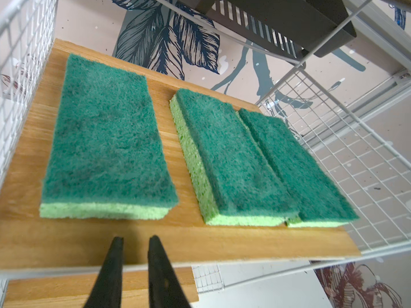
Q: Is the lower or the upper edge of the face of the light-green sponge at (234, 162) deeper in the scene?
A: Upper
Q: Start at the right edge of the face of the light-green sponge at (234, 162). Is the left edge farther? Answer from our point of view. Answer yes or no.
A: No
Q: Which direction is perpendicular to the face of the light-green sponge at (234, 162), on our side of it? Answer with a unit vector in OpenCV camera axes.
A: x=0.57, y=-0.58, z=-0.59
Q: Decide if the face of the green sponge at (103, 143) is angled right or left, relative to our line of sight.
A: Right
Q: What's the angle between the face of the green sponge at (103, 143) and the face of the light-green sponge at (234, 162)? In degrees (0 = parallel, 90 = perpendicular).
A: 1°
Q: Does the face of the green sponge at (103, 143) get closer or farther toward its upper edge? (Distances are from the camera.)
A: Farther
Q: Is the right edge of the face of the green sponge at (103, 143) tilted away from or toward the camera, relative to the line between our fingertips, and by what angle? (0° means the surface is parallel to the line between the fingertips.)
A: 19° away
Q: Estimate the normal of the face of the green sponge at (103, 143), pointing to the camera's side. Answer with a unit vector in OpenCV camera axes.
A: x=0.56, y=-0.57, z=-0.60
